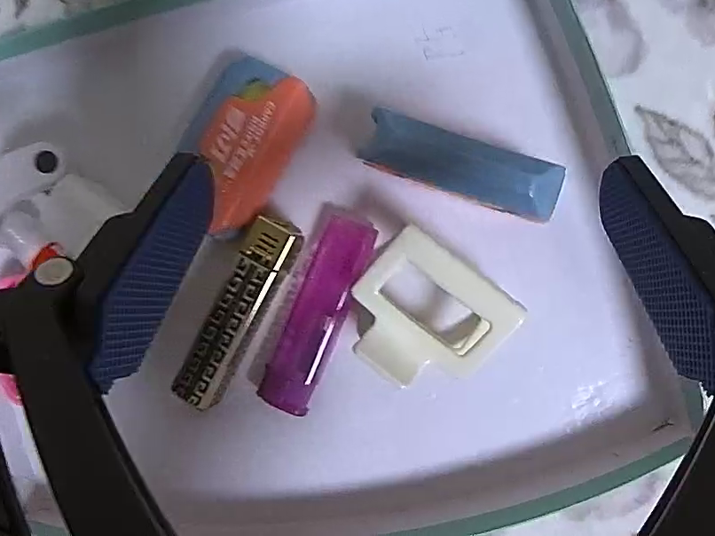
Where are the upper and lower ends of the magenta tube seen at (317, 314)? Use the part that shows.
(353, 216) and (280, 410)
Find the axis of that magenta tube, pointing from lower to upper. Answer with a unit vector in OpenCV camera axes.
(0.34, -0.94, -0.04)
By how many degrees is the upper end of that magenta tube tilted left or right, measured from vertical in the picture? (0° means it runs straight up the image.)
Right by 21°
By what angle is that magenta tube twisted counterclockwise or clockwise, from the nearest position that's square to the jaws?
Clockwise by 24°
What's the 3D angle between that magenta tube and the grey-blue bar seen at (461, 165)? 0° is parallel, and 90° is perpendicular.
88°
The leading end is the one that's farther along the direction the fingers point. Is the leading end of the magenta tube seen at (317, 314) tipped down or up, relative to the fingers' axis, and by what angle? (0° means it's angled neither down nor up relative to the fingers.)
Up by 49°
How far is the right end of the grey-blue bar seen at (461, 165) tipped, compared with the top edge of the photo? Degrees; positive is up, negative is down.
-20
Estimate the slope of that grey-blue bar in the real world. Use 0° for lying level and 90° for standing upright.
2°
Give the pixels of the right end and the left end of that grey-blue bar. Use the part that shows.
(559, 198) and (364, 129)
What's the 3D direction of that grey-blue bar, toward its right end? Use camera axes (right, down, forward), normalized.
(0.92, 0.38, -0.06)
